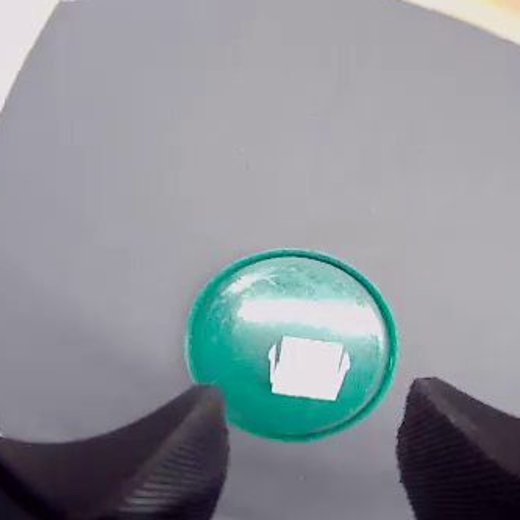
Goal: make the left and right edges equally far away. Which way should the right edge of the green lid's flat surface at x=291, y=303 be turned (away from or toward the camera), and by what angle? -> turn it away from the camera by 1 degree
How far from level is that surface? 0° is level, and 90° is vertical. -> 1 degree
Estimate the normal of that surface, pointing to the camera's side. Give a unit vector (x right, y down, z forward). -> x=-0.09, y=-0.11, z=-0.99
